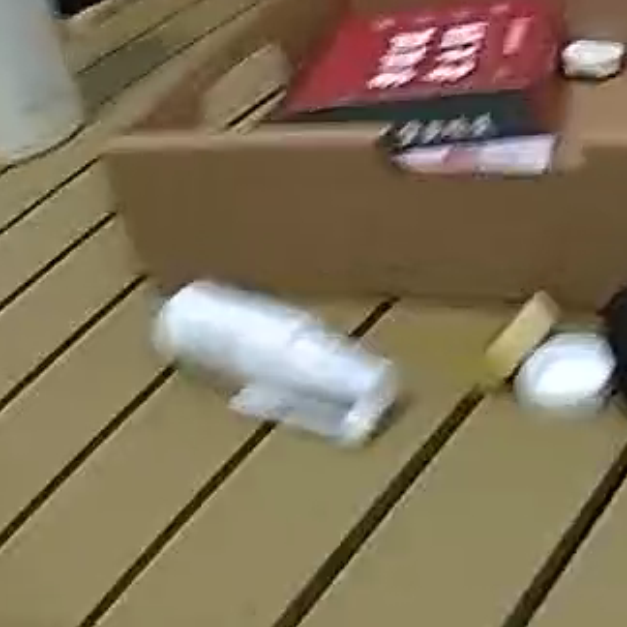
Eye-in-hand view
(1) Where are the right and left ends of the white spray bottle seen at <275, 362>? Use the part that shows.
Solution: <391, 418> and <160, 305>
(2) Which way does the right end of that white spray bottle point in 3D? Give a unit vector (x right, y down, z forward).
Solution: x=0.74, y=0.34, z=-0.58
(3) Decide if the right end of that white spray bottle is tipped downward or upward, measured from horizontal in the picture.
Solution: downward
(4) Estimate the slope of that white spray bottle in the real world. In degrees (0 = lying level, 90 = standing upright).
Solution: 7°
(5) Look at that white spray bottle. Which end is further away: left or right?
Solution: the left end
